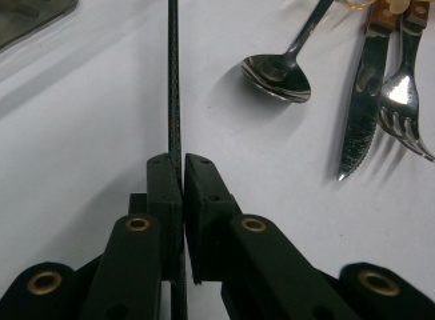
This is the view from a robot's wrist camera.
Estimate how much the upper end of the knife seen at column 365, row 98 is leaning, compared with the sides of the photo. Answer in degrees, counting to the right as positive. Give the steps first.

Ends: upper column 385, row 0; lower column 349, row 182
Result: 11

